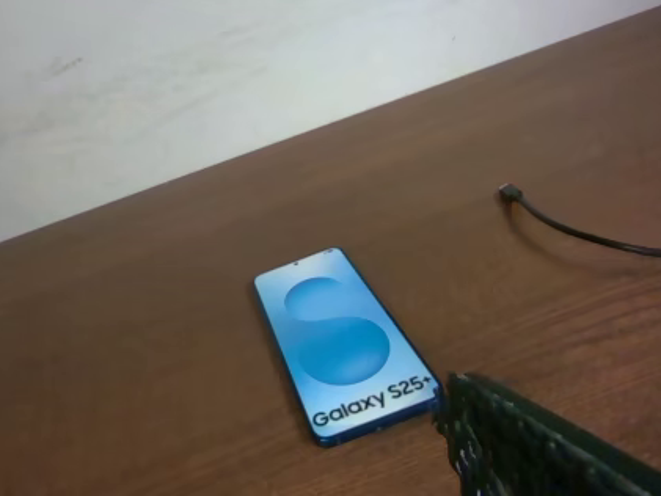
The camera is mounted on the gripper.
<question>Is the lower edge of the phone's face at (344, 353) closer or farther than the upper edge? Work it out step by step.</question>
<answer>Normal (right, down, forward): [-0.18, -0.81, -0.56]
Result: Closer.</answer>
